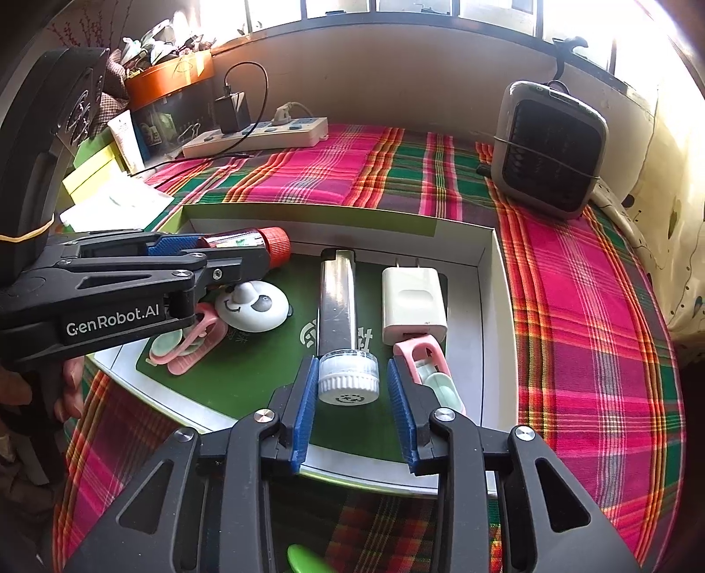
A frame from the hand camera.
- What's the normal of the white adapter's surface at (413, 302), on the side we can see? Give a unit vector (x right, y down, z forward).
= (-0.02, -0.65, -0.76)
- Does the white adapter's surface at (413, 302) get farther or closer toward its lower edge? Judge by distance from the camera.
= closer
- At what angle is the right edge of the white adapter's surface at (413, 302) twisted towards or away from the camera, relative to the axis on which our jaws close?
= 2° towards
